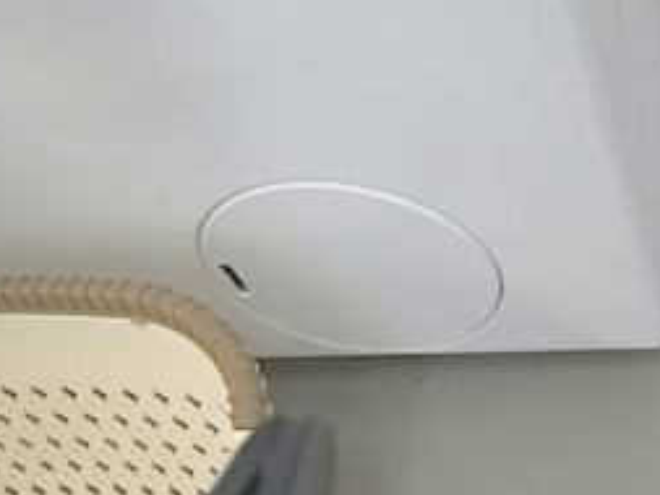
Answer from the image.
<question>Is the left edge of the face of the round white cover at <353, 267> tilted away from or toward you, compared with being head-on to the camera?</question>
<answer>Away from me</answer>
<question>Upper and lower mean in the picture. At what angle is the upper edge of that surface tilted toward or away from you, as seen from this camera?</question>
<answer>57 degrees toward me</answer>
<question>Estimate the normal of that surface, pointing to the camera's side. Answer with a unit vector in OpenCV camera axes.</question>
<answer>x=-0.21, y=0.81, z=-0.55</answer>
